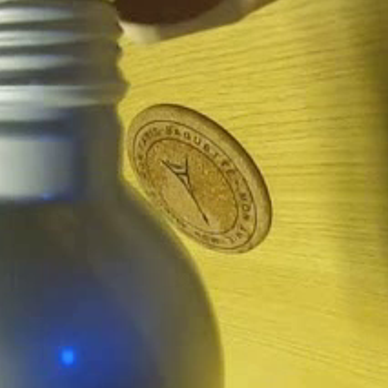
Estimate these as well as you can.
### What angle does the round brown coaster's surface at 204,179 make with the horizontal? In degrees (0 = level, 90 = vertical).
1 degree

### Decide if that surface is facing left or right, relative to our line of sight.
Left

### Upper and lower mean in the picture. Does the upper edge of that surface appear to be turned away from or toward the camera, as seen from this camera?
Toward

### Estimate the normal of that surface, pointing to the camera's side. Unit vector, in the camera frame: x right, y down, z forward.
[-0.63, 0.52, -0.58]

